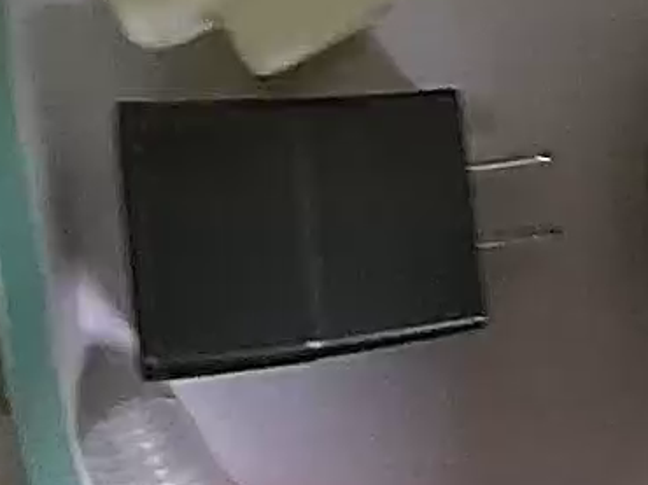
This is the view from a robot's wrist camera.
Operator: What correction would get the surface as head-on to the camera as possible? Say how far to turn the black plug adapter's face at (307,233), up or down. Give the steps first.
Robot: Normal (right, down, forward): [0.12, 0.09, -0.99]
Result: turn it up by 5°
